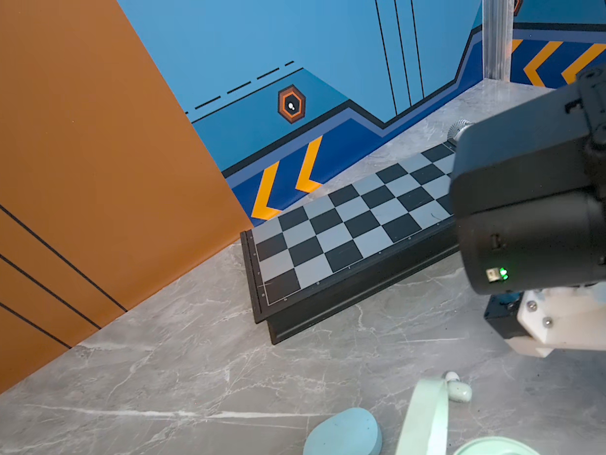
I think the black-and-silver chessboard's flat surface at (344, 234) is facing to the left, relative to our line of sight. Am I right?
yes
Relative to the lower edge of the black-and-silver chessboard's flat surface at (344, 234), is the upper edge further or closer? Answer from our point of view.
further
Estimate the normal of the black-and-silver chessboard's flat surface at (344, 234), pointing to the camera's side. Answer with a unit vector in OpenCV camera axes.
x=-0.37, y=-0.76, z=-0.53
